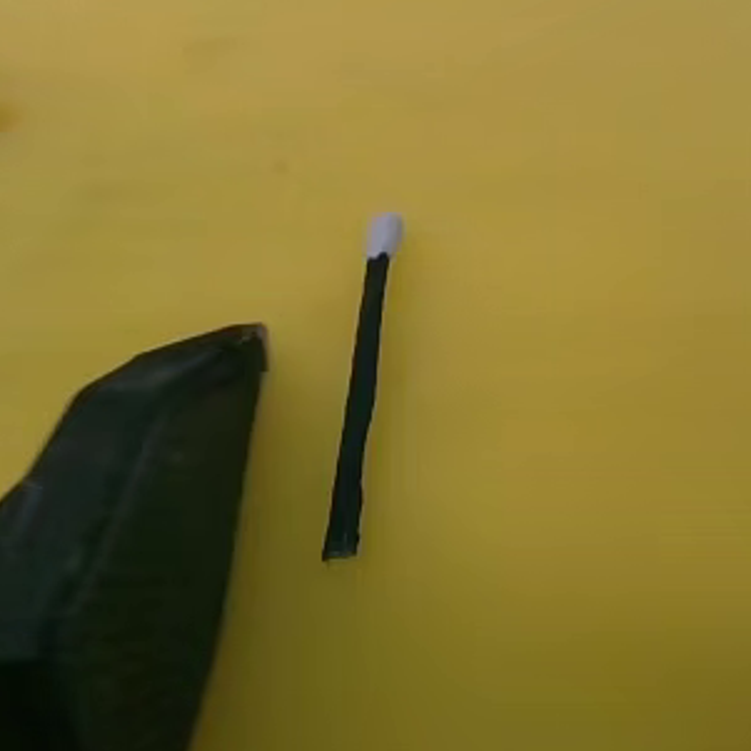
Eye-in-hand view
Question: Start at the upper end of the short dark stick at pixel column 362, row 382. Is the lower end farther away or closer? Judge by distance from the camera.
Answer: Closer.

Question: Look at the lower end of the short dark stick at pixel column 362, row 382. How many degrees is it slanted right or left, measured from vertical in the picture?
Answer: 7 degrees left.

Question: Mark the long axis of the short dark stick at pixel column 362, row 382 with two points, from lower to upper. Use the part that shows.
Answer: column 339, row 561 and column 384, row 212

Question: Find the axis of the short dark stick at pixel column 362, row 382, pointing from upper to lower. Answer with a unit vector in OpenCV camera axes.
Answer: x=-0.11, y=0.91, z=-0.41

